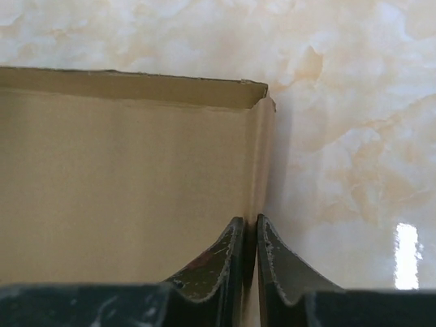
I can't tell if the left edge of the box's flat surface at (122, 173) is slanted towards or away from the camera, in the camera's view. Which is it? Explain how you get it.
Normal (right, down, forward): [-0.25, -0.13, -0.96]
Result: away from the camera
